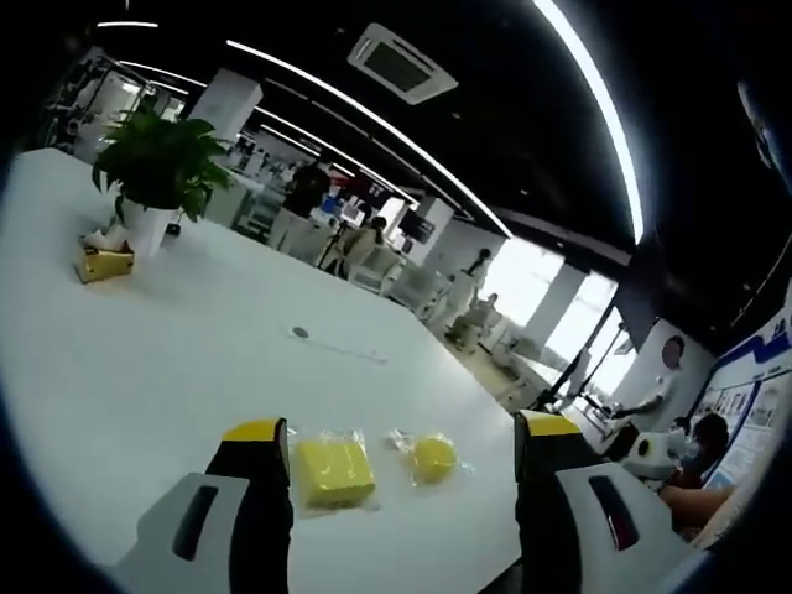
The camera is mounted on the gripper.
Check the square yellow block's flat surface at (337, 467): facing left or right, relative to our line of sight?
Right.
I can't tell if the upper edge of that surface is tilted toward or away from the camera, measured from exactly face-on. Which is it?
Away from the camera.
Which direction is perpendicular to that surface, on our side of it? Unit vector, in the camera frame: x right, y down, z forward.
[0.50, -0.84, -0.20]
